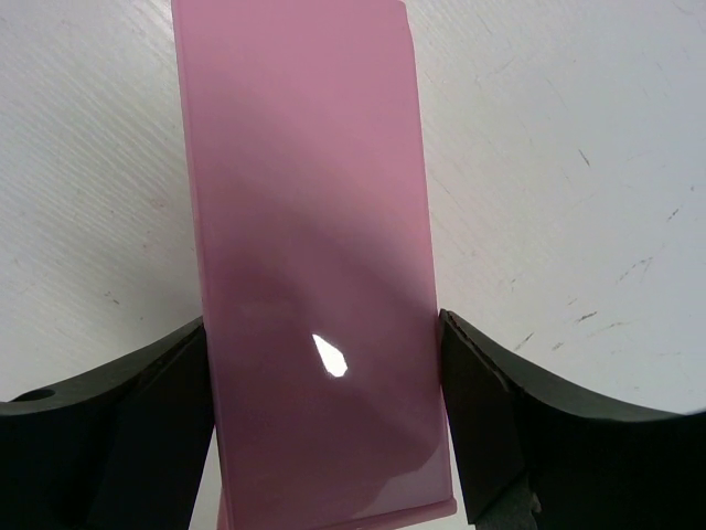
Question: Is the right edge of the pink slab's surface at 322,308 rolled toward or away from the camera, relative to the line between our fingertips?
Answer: Away

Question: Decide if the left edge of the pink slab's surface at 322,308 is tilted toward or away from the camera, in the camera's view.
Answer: Toward

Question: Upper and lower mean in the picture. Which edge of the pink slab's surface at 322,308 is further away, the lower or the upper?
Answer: Lower

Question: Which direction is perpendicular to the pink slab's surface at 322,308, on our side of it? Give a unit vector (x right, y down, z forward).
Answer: (0.22, 0.13, -0.97)

